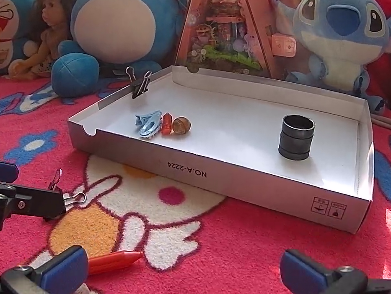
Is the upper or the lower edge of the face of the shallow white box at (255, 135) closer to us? the lower edge
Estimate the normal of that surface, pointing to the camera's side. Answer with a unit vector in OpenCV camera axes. (-0.02, -0.85, -0.52)
